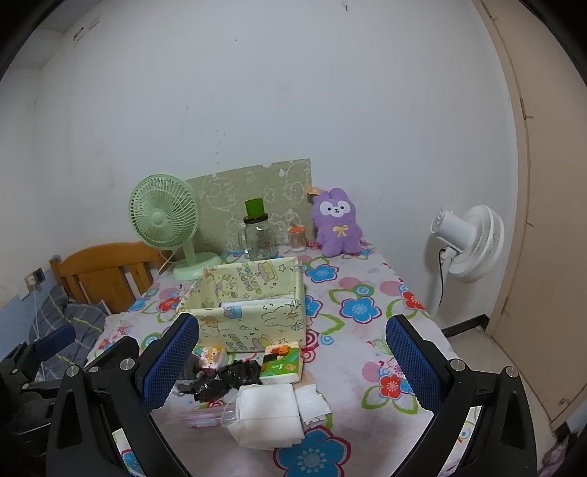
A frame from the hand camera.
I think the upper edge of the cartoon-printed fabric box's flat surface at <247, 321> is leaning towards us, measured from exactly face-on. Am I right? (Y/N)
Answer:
Y
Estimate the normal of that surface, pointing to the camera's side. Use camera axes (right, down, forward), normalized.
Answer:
x=0.03, y=0.34, z=-0.94
